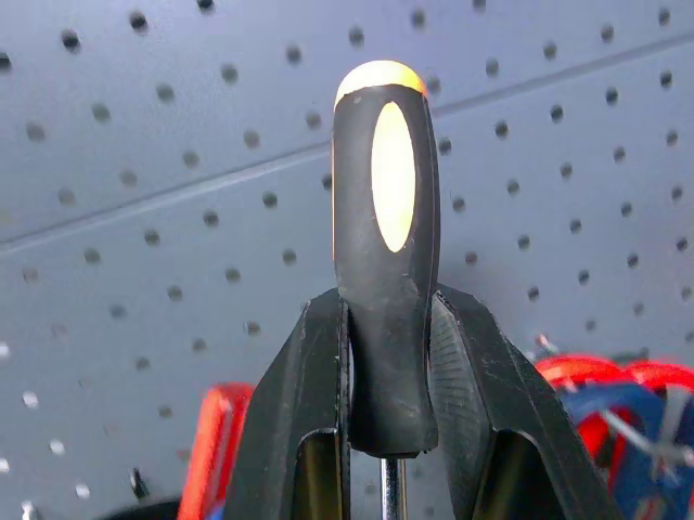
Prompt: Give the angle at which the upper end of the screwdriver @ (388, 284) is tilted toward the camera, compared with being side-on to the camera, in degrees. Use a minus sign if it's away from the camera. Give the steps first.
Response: Ends: upper (382, 60); lower (393, 519)
Axis, lower to upper (right, down, forward): x=-0.02, y=-1.00, z=0.09
Result: -2

